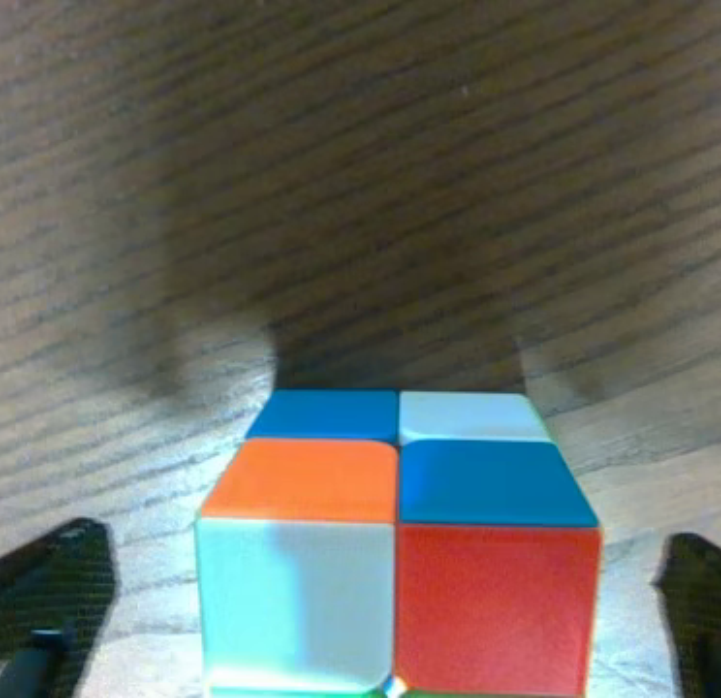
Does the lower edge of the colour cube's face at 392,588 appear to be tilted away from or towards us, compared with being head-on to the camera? away
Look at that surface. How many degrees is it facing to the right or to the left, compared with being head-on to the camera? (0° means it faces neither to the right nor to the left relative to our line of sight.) 2 deg left
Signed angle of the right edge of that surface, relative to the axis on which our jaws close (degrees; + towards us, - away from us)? 2
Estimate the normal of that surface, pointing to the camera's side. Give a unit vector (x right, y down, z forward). [-0.08, 0.17, -0.98]
